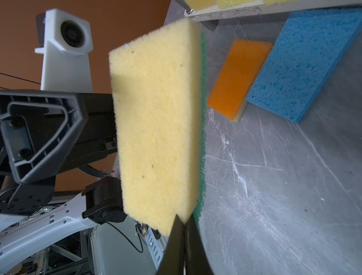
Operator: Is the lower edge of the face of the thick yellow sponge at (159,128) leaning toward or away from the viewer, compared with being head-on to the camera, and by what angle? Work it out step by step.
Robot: Normal (right, down, forward): (-0.59, 0.14, -0.79)
Result: 8 deg away from the viewer
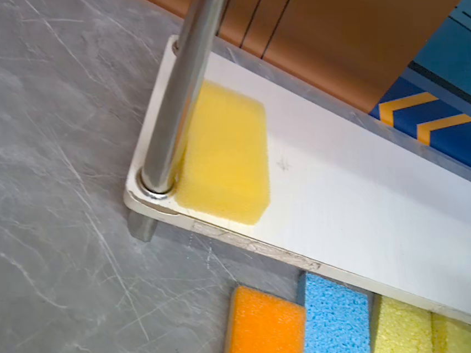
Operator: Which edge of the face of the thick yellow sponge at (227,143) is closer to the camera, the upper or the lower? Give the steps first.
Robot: Normal (right, down, forward): (0.39, -0.61, -0.69)
Result: The lower edge
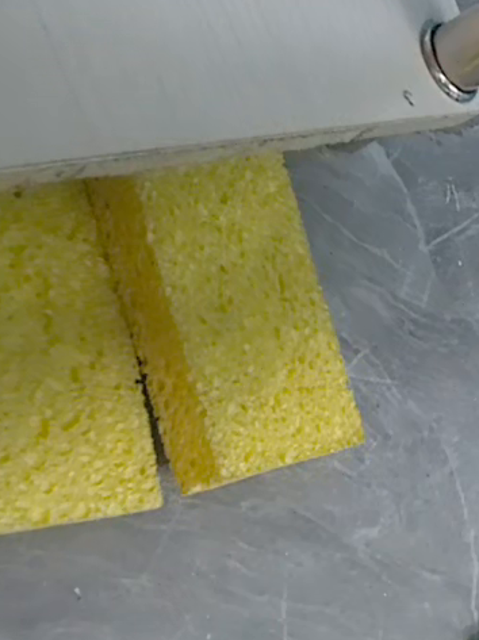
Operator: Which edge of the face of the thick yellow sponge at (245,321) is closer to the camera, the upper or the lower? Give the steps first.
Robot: Normal (right, down, forward): (0.74, -0.30, -0.61)
Result: The lower edge
